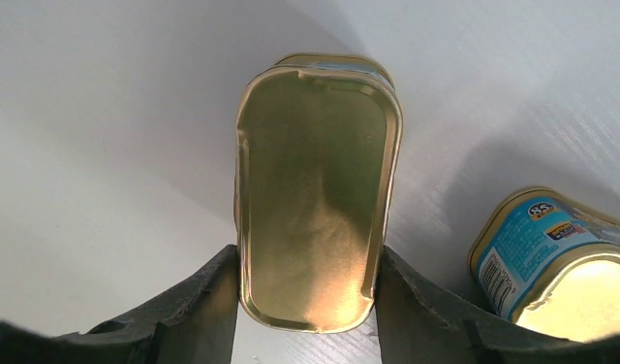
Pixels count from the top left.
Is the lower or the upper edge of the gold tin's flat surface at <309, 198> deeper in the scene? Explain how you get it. Normal (right, down, forward): [-0.06, 0.28, -0.96]
Result: The lower edge
